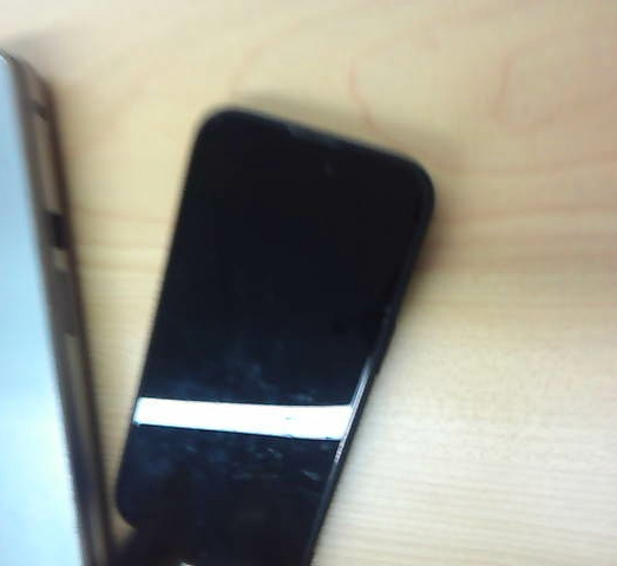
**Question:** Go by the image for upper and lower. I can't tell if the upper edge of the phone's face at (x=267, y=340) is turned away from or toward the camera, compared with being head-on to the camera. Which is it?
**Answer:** Toward

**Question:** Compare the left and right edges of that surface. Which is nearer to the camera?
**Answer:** Right

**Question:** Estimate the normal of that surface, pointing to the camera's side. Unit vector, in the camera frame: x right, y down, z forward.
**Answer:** (-0.30, 0.15, -0.94)

